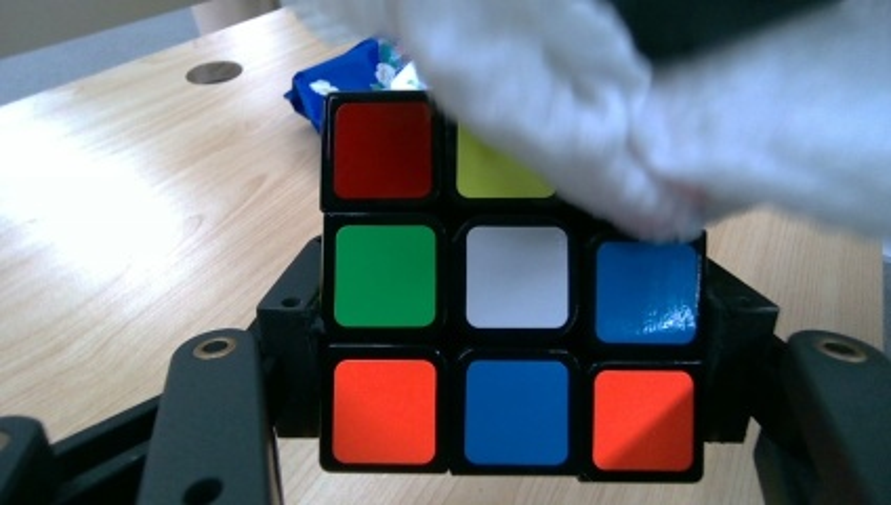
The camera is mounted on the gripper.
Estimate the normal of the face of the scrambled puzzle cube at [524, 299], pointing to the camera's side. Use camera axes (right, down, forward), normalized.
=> x=-0.02, y=0.01, z=-1.00
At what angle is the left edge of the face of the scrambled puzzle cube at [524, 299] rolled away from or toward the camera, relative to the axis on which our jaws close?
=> away by 1 deg
